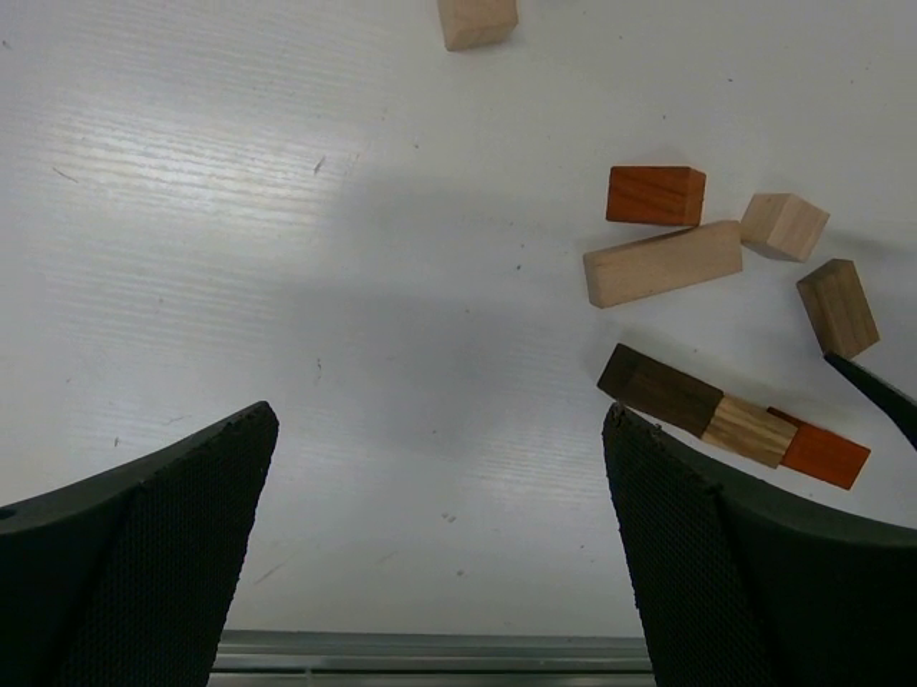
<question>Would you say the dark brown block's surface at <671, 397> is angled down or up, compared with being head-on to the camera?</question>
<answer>down</answer>
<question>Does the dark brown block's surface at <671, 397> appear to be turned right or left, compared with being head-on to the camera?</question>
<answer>right</answer>
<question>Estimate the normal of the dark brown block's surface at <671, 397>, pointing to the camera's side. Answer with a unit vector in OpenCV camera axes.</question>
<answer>[0.19, 0.21, -0.96]</answer>
